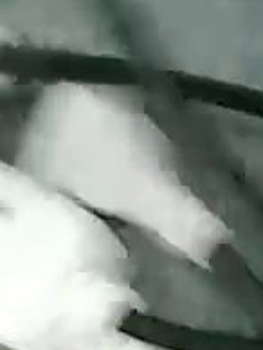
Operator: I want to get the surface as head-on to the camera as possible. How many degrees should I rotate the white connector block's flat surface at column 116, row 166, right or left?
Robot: Turn it 32° right
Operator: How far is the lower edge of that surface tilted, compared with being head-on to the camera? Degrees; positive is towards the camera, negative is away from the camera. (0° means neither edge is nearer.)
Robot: -7
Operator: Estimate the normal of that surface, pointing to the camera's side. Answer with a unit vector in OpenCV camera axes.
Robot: [-0.52, 0.11, -0.85]
